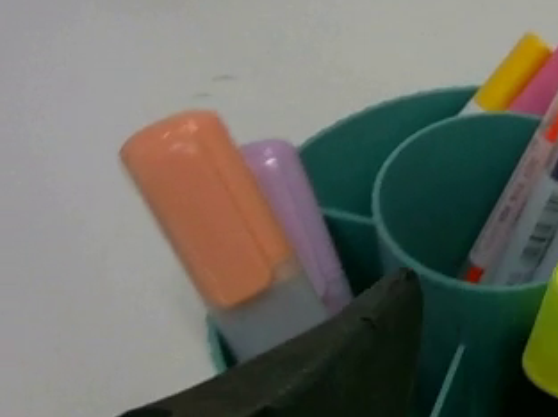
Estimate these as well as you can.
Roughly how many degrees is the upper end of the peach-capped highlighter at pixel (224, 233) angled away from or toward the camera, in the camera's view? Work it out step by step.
Ends: upper (164, 119); lower (282, 342)
Axis, lower to upper (right, down, forward): x=-0.43, y=-0.90, z=0.02
Result: away by 1 degree
